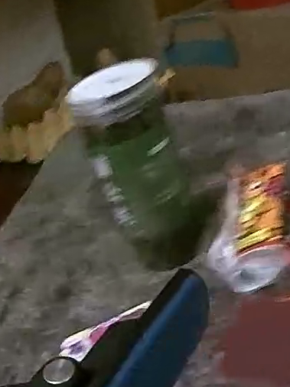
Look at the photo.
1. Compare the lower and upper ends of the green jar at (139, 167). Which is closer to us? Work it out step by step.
Ends: lower (180, 264); upper (105, 67)
Axis, upper to lower (right, down, forward): x=0.35, y=0.83, z=0.43
Result: The upper end.
